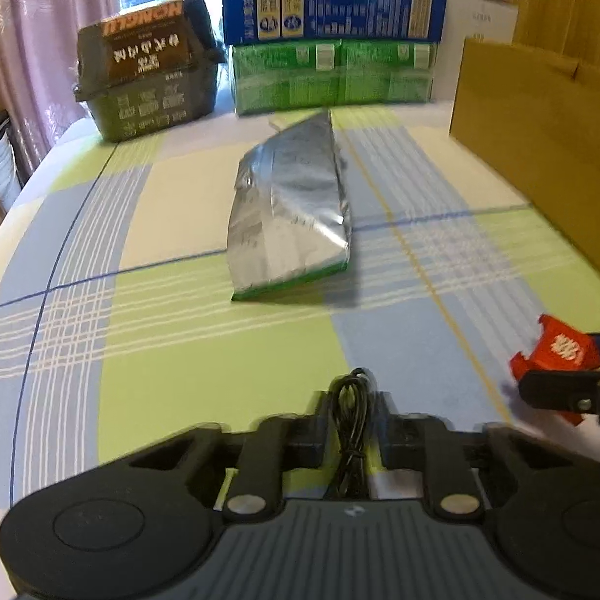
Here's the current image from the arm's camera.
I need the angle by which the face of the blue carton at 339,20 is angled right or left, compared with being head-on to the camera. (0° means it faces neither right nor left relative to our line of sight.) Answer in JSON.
{"direction": "right", "degrees": 14}
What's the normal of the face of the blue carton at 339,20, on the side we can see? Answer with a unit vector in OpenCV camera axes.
x=0.19, y=0.73, z=-0.66
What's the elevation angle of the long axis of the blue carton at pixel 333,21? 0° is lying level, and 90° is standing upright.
1 degree
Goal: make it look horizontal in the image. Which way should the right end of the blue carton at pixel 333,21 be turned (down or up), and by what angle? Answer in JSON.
{"turn": "down", "degrees": 1}
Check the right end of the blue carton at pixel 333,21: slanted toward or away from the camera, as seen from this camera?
away
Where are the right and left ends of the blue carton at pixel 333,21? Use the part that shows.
444,28 and 223,31
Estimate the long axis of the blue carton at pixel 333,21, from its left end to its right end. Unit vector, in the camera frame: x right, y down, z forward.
x=0.98, y=-0.19, z=0.07
